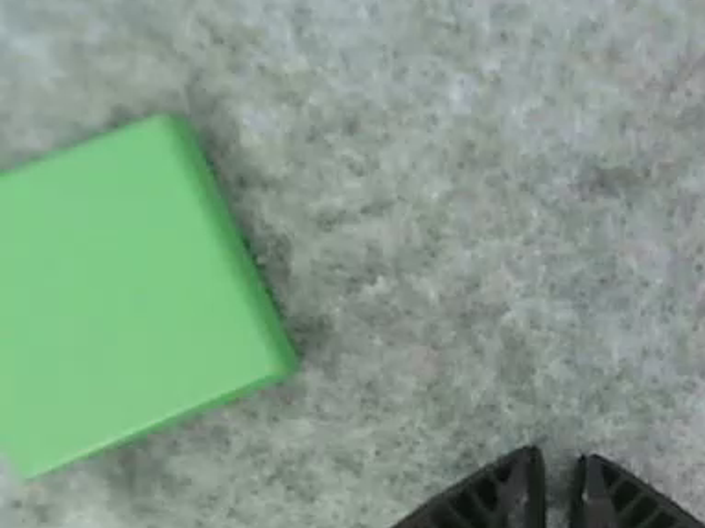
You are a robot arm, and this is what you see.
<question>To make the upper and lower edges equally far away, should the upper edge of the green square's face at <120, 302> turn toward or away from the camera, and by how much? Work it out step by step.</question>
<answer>Normal (right, down, forward): x=-0.18, y=0.00, z=-0.98
Result: Turn it 3° away from the camera.</answer>
